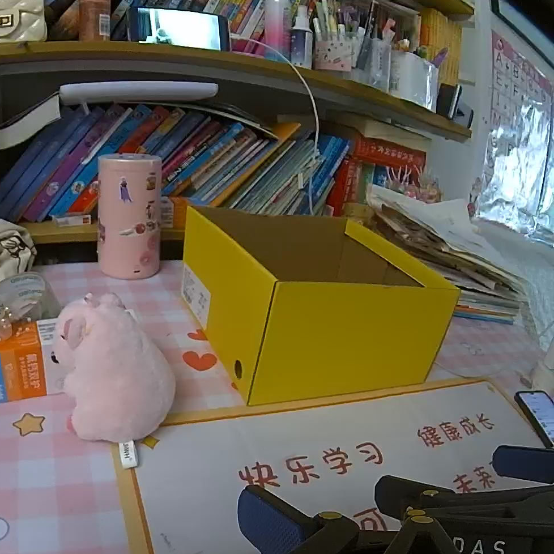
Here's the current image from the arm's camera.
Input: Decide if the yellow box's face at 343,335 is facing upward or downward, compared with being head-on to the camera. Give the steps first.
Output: Normal (right, down, forward): x=0.46, y=0.41, z=-0.79
Result: down
